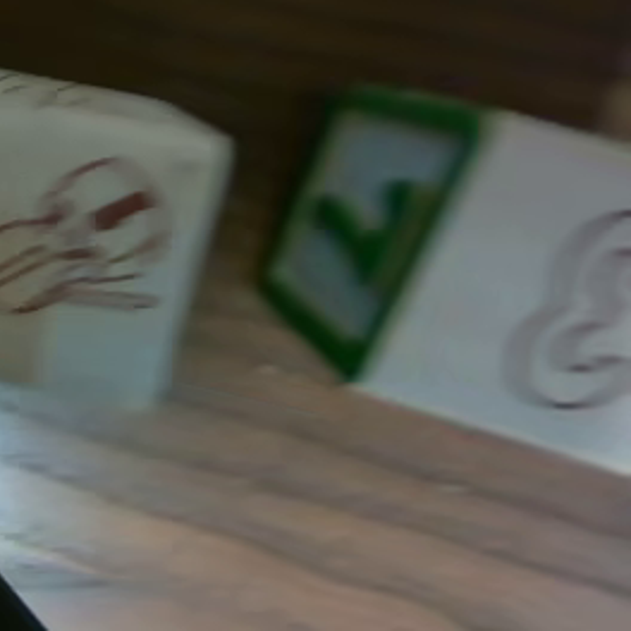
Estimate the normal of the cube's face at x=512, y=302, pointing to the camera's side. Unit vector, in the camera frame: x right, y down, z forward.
(0.36, 0.37, -0.86)

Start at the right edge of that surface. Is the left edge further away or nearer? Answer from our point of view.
nearer

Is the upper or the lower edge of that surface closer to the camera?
upper

